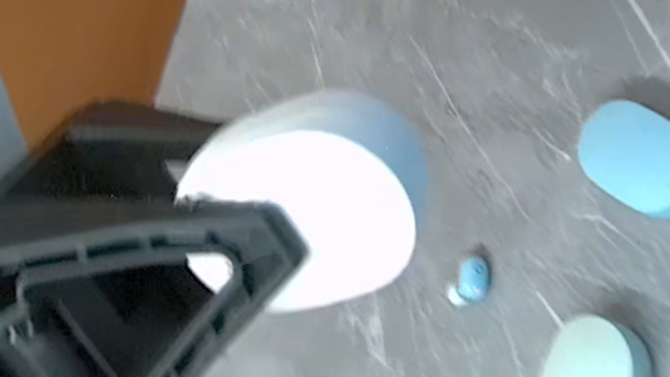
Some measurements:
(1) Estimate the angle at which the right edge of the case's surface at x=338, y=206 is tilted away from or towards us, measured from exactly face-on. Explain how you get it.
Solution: Normal (right, down, forward): [-0.17, 0.47, -0.87]
Result: 11 deg towards us
